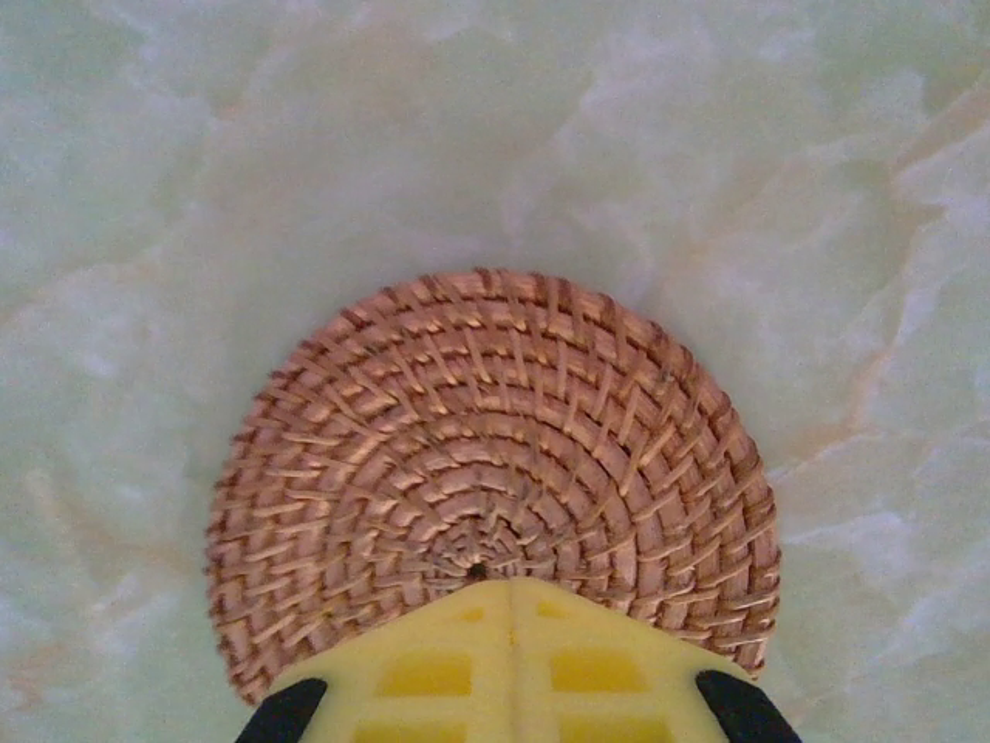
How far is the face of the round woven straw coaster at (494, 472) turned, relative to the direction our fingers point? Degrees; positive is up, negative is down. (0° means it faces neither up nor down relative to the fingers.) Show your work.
Normal (right, down, forward): [-0.08, 0.03, -1.00]
Fingers: [0.01, -0.42, 0.91]
Result: 23
